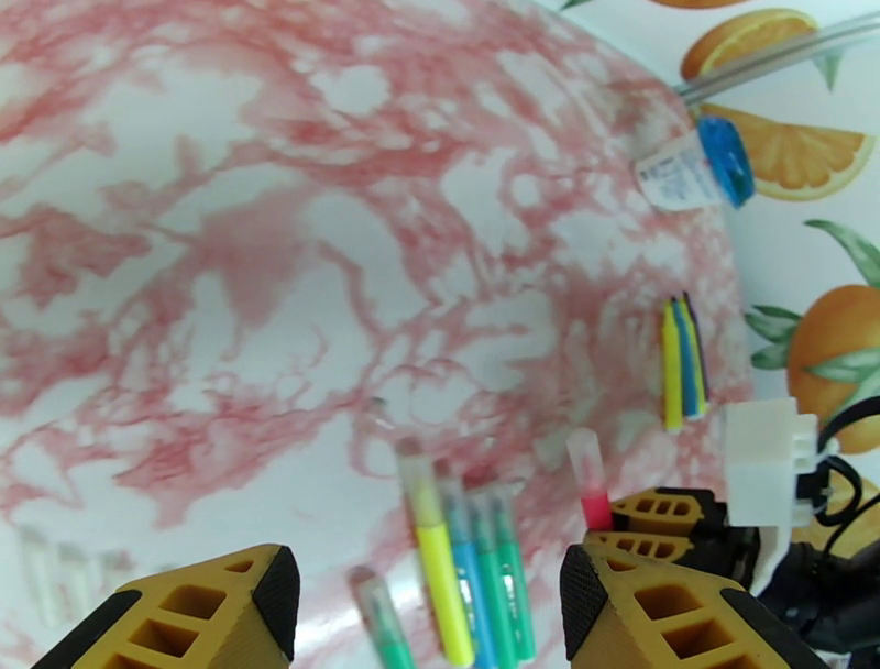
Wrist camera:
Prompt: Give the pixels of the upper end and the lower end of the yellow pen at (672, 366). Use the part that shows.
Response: (667, 300) and (674, 432)

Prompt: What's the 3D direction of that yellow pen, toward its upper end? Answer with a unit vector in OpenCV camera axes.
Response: x=-0.02, y=-0.99, z=0.16

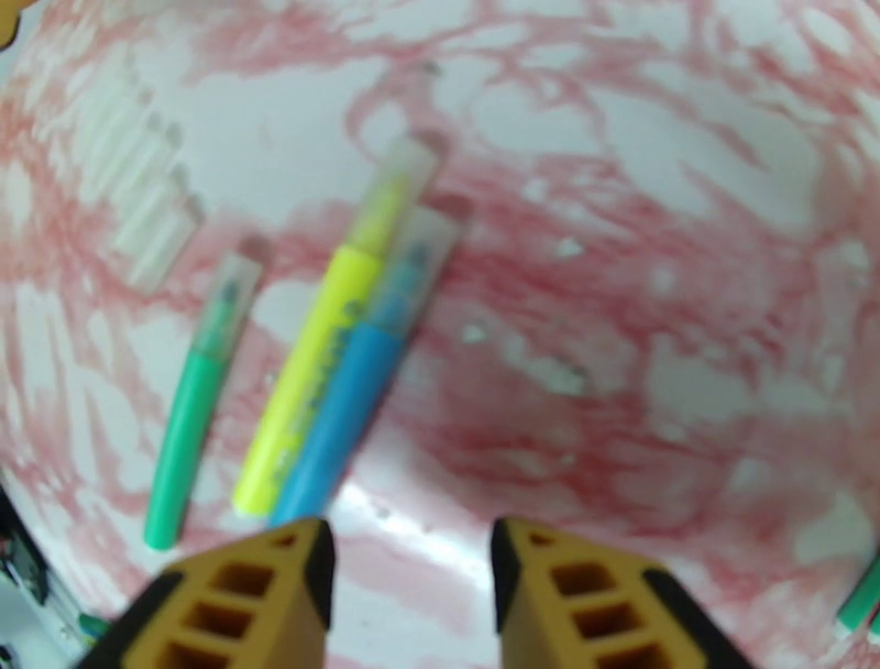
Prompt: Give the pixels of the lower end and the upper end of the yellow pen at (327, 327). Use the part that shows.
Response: (249, 516) and (417, 140)

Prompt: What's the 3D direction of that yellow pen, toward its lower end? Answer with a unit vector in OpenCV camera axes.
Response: x=-0.43, y=0.90, z=0.05

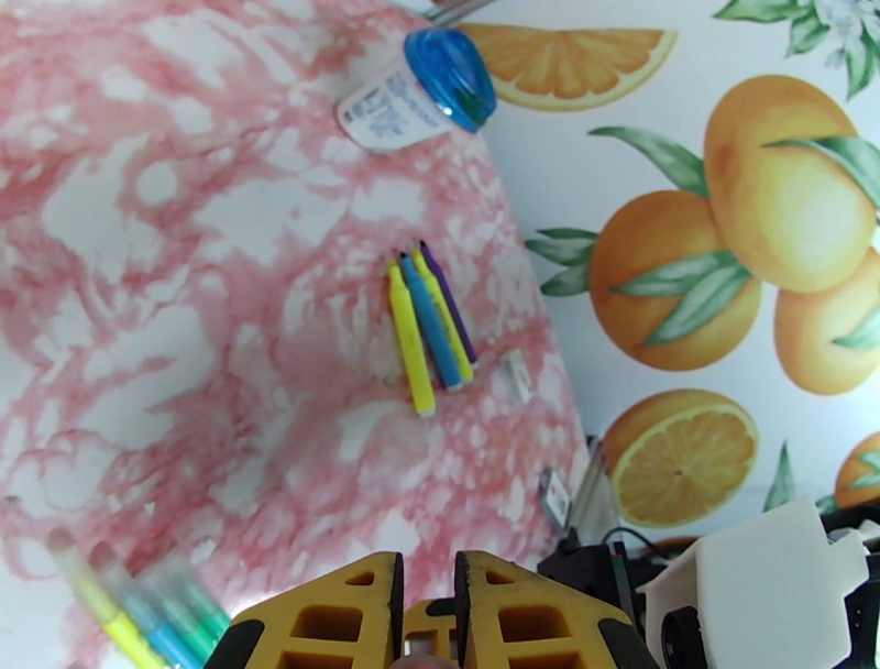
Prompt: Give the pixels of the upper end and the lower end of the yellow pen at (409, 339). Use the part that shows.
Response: (391, 262) and (427, 416)

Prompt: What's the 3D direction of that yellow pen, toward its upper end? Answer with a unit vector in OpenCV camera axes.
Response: x=-0.23, y=-0.97, z=0.03

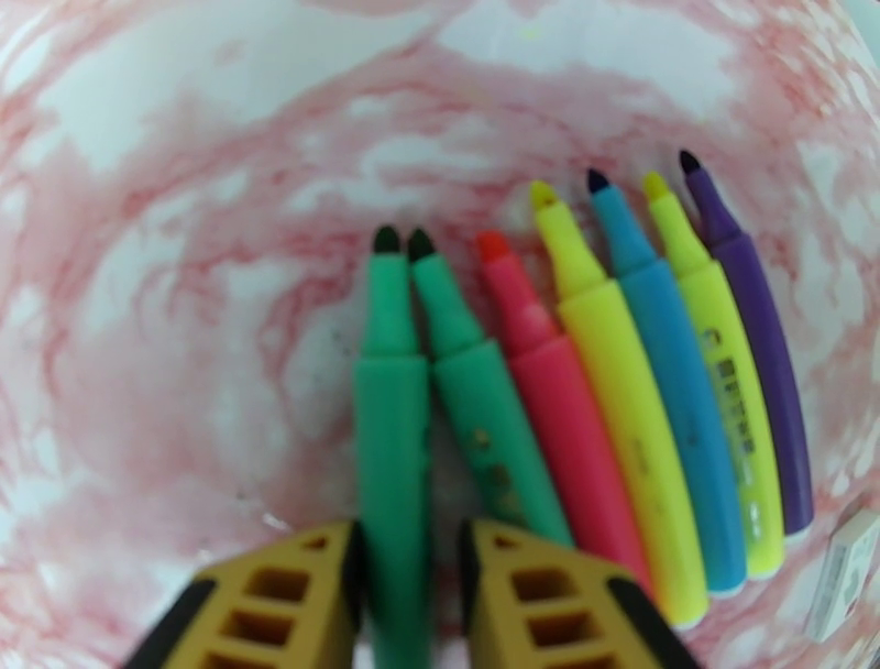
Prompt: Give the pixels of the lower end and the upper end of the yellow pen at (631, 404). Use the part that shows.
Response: (690, 626) and (534, 183)

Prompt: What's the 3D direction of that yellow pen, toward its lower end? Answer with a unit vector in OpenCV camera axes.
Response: x=0.39, y=0.92, z=-0.06

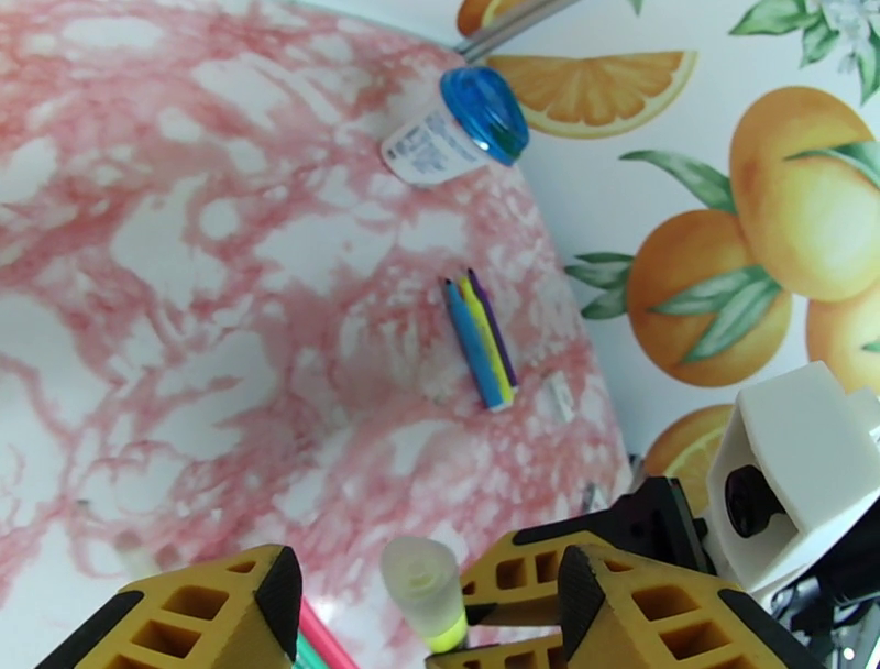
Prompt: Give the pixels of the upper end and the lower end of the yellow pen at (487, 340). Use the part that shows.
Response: (463, 277) and (511, 402)

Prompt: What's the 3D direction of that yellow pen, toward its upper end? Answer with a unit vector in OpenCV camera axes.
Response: x=-0.36, y=-0.93, z=0.01

